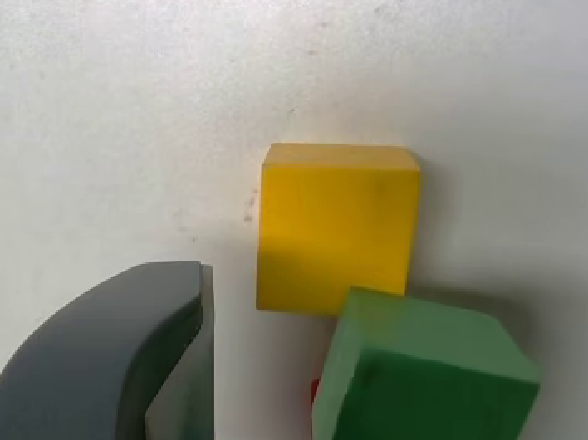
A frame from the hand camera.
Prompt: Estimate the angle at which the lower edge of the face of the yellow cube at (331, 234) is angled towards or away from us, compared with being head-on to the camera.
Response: away by 14 degrees

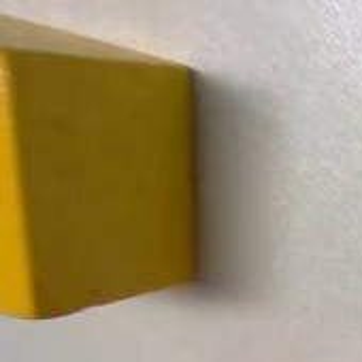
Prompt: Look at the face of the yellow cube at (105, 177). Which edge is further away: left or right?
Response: right

